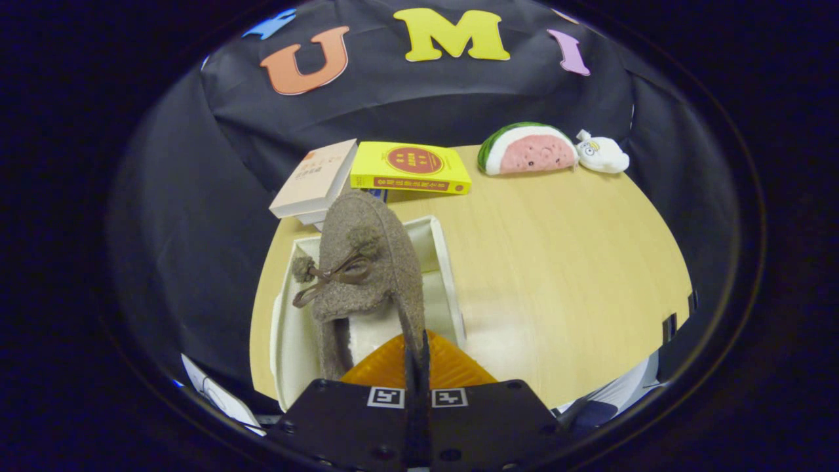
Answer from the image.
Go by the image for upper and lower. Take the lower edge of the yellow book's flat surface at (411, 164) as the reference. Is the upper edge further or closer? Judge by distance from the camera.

further

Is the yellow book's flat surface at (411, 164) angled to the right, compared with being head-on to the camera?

yes

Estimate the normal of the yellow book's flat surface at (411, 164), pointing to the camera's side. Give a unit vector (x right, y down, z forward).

[0.17, -0.57, -0.81]

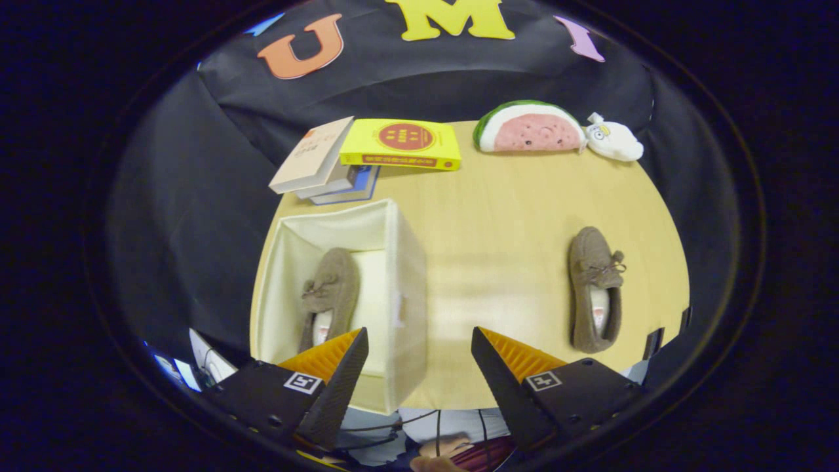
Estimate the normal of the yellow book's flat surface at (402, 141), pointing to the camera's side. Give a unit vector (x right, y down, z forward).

[0.12, -0.42, -0.90]

